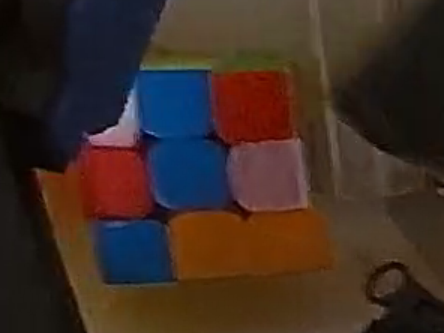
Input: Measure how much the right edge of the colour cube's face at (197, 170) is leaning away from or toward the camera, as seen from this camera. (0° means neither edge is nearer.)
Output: 2° toward.
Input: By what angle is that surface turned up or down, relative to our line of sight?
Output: 13° down.
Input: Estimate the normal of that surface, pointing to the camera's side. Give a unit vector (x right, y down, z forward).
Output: [-0.01, 0.21, -0.98]
